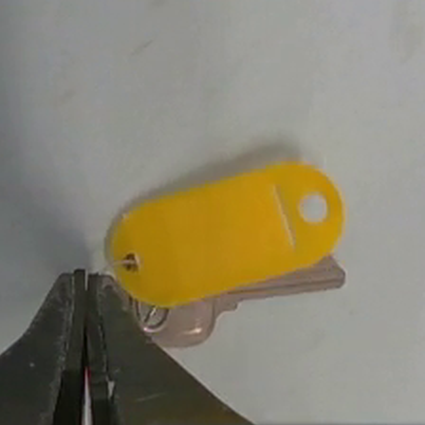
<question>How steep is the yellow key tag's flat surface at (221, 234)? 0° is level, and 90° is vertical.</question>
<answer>14 deg.</answer>
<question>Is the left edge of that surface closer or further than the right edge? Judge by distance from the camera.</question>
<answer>Closer.</answer>
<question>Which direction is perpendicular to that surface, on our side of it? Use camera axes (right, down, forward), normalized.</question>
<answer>x=0.32, y=0.08, z=-0.94</answer>
